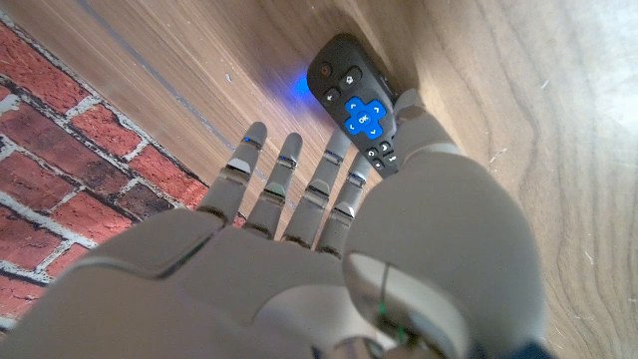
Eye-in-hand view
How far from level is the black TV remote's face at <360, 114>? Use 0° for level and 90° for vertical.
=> 19 deg
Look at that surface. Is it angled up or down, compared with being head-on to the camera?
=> Down
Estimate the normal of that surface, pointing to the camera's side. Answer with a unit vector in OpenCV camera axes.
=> x=-0.27, y=0.62, z=-0.74
